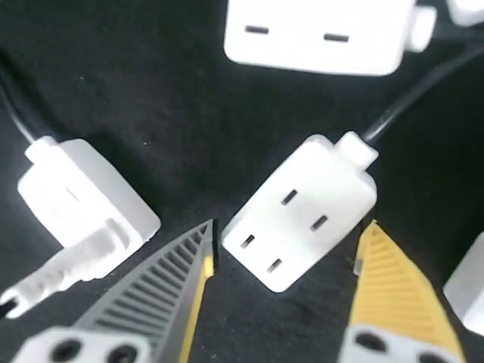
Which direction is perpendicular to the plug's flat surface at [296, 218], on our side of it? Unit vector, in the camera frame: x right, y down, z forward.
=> x=-0.23, y=0.27, z=-0.93
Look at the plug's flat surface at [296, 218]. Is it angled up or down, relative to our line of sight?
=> Down.
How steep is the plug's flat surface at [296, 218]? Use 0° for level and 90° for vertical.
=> 4°.
